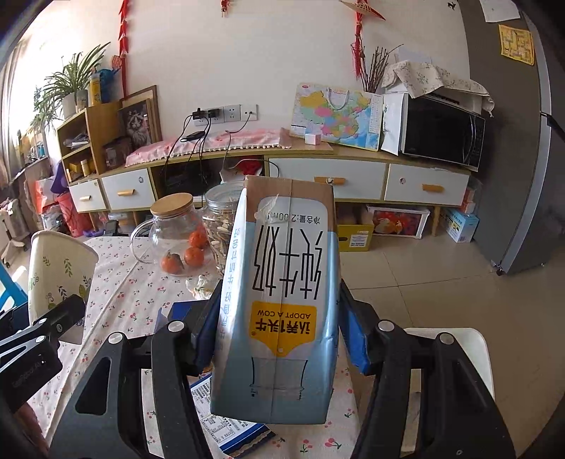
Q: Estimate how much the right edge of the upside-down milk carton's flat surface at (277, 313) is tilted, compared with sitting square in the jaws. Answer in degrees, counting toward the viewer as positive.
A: -6
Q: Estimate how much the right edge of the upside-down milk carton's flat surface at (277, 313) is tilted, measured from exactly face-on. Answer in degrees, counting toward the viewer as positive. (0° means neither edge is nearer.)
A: -5
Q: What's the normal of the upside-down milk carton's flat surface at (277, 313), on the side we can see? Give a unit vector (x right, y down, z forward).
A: (0.11, -0.40, -0.91)
